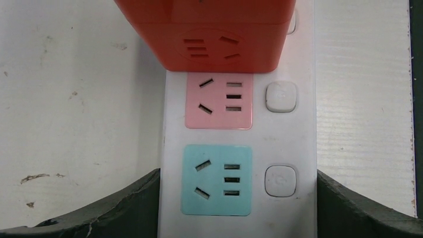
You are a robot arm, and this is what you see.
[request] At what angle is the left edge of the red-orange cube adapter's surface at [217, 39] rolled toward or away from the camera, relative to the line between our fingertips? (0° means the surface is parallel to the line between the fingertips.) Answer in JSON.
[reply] {"direction": "away", "degrees": 1}
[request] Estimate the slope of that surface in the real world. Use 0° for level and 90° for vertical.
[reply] 84 degrees
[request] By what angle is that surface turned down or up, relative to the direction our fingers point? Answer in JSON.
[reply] {"direction": "down", "degrees": 27}
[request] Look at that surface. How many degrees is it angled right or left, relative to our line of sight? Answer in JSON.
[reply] {"direction": "left", "degrees": 5}
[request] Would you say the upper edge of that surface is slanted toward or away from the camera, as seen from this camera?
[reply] toward
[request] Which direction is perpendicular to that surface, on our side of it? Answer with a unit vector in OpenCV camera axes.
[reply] x=-0.05, y=0.95, z=-0.31
